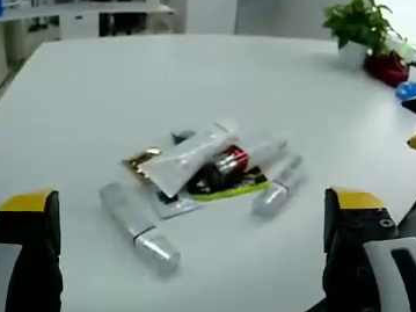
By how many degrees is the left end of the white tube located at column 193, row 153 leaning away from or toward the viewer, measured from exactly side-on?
toward the viewer by 39°
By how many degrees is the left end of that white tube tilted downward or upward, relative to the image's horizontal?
downward by 36°
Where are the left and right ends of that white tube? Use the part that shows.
column 151, row 183 and column 233, row 123
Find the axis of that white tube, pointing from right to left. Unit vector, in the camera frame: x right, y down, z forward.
(-0.60, 0.49, -0.64)
